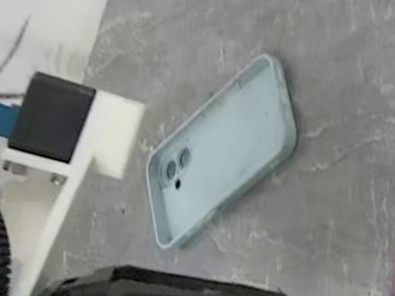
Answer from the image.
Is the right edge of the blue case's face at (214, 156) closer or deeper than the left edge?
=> closer
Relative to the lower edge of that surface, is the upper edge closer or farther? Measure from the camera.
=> farther
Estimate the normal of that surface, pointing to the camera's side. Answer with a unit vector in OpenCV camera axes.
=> [-0.82, -0.18, -0.54]
